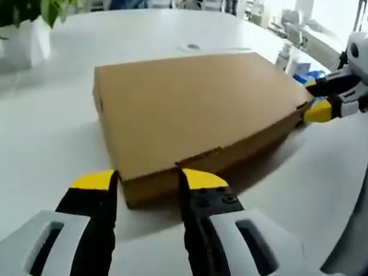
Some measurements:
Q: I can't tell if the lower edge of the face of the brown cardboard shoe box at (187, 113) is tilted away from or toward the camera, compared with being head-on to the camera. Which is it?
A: Toward.
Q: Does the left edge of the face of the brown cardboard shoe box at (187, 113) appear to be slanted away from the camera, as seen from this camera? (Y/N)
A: N
